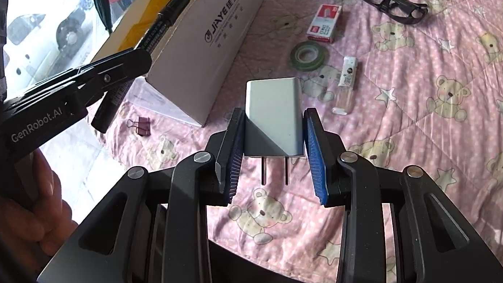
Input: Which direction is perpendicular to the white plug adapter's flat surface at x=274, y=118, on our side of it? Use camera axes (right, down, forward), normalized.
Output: (-0.26, -0.11, -0.96)
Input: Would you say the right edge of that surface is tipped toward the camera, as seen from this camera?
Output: Yes
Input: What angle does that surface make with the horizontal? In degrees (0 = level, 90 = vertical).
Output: 15 deg
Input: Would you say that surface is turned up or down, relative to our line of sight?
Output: Up
